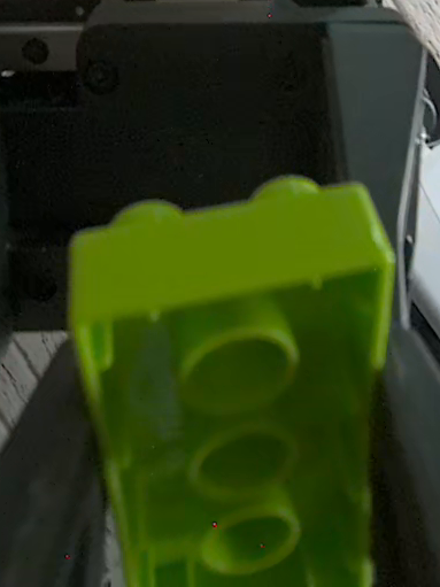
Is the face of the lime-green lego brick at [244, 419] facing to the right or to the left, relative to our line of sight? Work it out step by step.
Normal (right, down, forward): [0.14, 0.71, -0.69]
Result: To the right.
